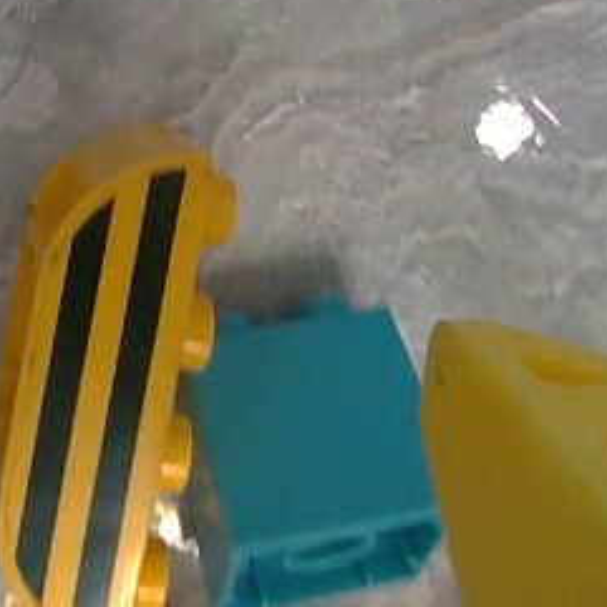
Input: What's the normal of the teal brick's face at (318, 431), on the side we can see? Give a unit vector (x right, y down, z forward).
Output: x=0.11, y=-0.48, z=-0.87
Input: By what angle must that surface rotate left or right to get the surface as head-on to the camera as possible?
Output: turn it left by 8°
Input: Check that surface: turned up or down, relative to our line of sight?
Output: up
